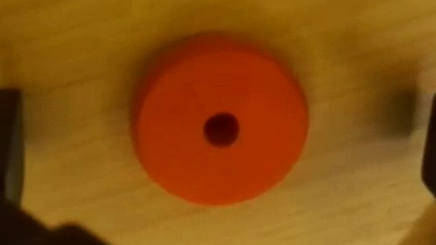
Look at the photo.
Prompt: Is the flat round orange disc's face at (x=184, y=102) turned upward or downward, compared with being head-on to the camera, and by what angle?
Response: down by 23 deg

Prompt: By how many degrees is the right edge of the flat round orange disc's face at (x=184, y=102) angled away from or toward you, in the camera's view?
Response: away by 8 deg

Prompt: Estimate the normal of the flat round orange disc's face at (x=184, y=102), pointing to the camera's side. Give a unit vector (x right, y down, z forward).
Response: (0.17, 0.42, -0.89)

